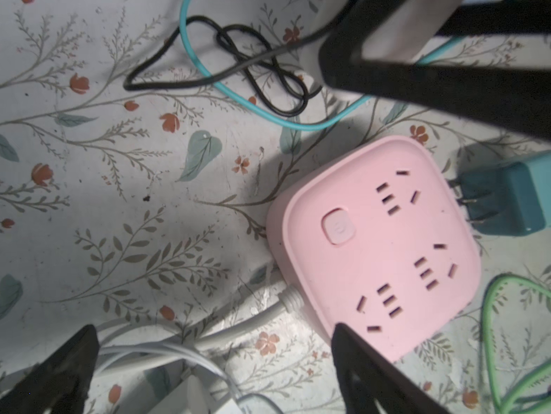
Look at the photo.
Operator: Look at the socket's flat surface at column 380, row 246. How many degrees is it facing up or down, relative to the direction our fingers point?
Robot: Up by 30°.
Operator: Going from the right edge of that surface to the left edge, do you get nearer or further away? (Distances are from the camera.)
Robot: Nearer.
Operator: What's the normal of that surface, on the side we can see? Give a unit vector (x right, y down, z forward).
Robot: x=0.35, y=-0.03, z=-0.94
